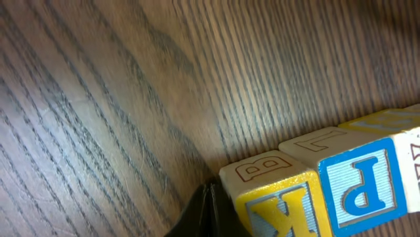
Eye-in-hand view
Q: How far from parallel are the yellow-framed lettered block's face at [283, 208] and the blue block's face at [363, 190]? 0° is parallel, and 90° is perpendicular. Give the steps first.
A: Normal (right, down, forward): x=0.09, y=0.02, z=-1.00
Other normal: x=0.08, y=0.02, z=-1.00
Result: 0°
